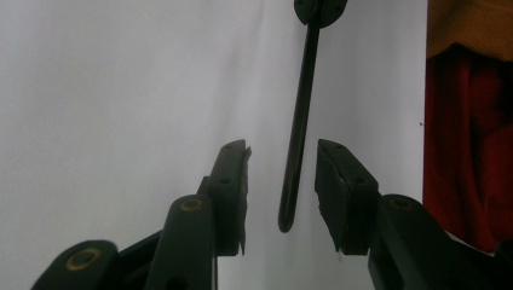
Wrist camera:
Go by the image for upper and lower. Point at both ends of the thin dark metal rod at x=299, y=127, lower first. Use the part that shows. x=283, y=231 and x=316, y=16
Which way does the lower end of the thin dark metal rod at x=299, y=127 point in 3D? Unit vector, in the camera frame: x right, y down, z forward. (-0.19, 0.91, -0.36)
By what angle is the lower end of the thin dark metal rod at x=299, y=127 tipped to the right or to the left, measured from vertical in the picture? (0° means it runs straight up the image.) 9° to the left
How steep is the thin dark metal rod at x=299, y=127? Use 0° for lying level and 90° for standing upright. 10°
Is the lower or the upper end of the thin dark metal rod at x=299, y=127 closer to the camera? the lower end
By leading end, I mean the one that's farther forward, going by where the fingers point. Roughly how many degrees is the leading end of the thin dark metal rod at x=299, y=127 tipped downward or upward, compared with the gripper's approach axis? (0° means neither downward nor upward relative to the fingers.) 51° upward
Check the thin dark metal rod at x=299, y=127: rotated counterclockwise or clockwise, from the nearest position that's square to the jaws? clockwise
